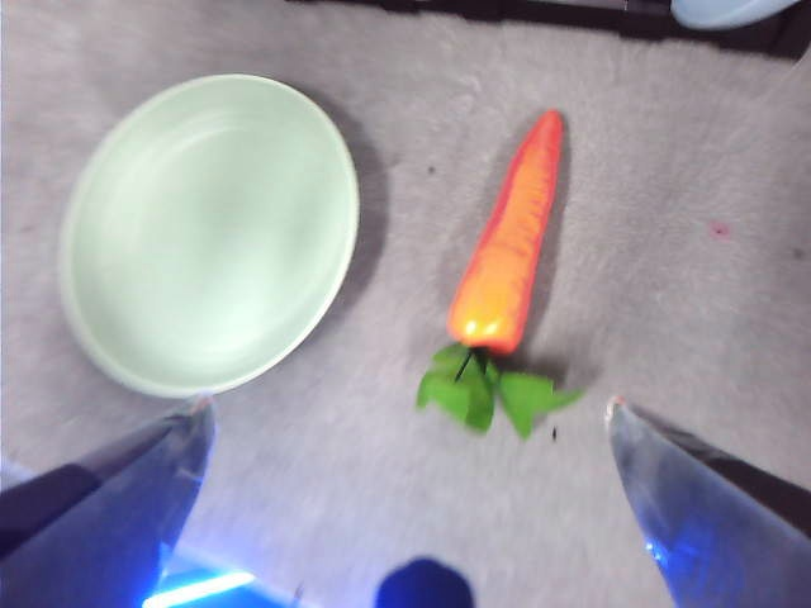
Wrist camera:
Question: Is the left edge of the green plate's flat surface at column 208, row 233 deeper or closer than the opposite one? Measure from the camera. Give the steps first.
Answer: Normal (right, down, forward): x=-0.26, y=-0.18, z=-0.95
Result: Deeper.

